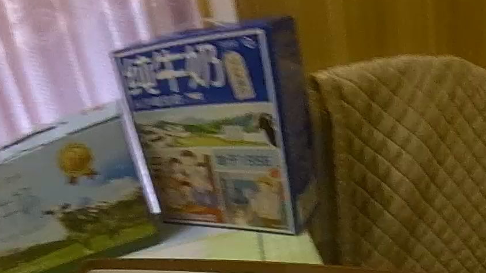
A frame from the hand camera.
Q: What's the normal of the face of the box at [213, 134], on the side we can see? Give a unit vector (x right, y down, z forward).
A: [-0.41, 0.36, -0.84]
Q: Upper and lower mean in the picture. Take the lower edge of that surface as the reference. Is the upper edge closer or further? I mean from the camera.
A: closer
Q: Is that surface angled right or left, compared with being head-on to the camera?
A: left
